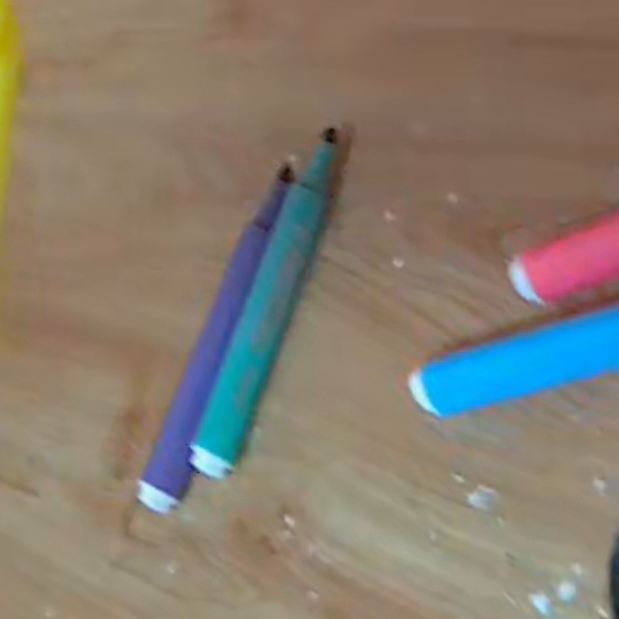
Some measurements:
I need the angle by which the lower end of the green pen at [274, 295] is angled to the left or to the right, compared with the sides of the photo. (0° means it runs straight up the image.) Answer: 20 degrees left
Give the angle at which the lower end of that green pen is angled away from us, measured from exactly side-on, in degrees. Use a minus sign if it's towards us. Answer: -9
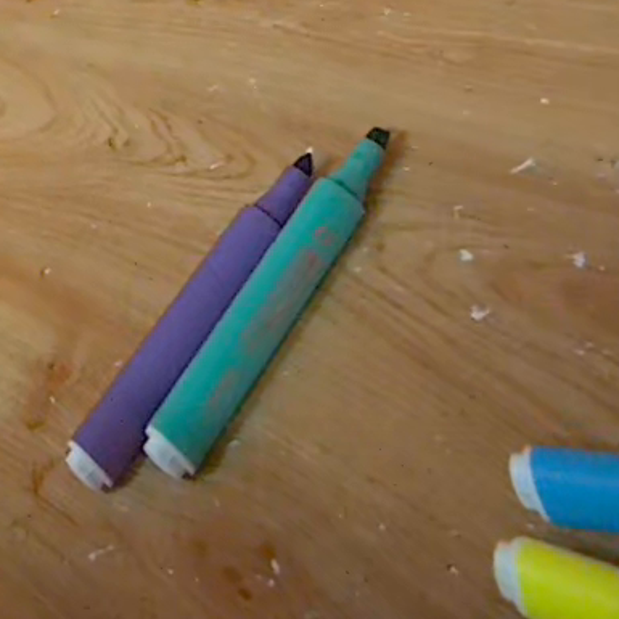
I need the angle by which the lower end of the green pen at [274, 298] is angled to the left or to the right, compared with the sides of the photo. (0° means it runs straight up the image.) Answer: 33 degrees left
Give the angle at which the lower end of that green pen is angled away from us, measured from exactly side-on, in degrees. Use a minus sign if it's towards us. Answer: -17
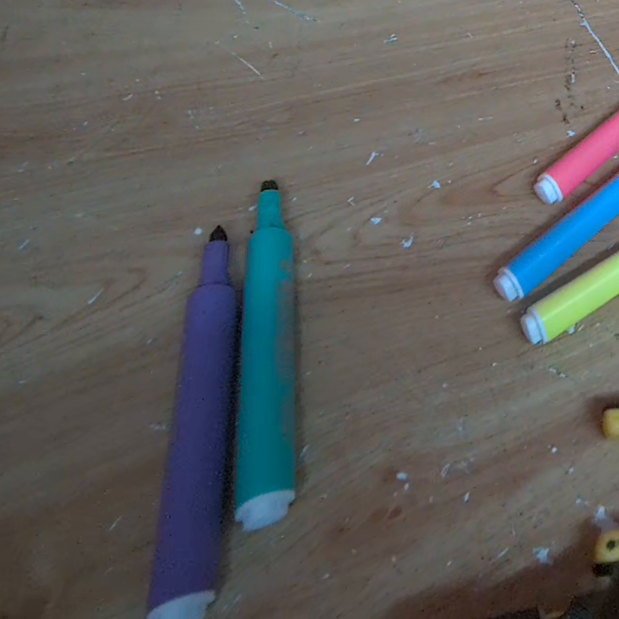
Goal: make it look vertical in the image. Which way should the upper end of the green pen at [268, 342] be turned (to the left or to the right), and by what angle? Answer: turn it 1 degree left
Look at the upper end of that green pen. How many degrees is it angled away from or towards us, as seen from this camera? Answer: 27 degrees away
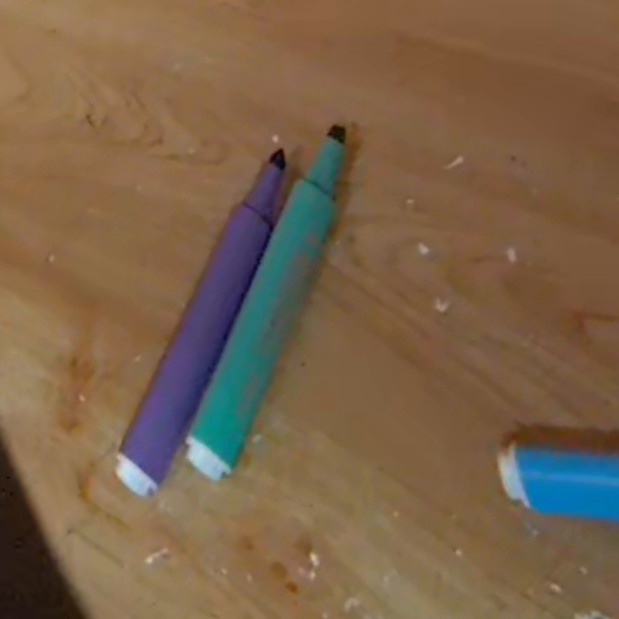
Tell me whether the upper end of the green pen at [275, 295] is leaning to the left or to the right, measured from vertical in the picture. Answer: right
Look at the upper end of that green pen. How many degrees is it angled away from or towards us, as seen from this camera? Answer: 13 degrees away
